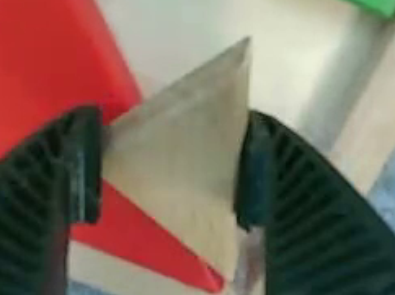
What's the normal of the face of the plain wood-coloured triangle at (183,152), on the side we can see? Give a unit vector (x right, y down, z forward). [-0.13, 0.58, -0.80]
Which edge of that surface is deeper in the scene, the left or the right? The left edge.
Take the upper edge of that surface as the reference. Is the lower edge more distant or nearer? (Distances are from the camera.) More distant.
